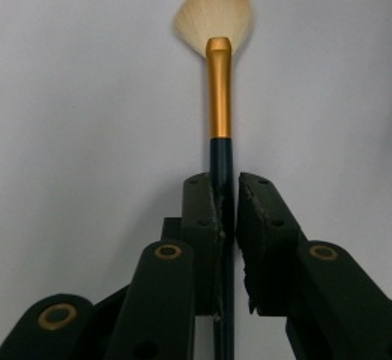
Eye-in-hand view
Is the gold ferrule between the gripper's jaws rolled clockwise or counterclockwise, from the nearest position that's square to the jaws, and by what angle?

1 degree counterclockwise.

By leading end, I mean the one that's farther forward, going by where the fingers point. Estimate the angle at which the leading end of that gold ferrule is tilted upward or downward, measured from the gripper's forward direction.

69 degrees upward.

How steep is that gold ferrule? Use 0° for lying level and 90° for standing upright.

3 degrees.

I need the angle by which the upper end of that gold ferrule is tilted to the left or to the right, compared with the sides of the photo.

1 degree to the left.

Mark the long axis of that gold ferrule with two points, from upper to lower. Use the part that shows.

(218, 37) and (221, 137)

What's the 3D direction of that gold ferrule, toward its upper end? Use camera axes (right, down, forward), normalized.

(-0.02, -1.00, 0.05)

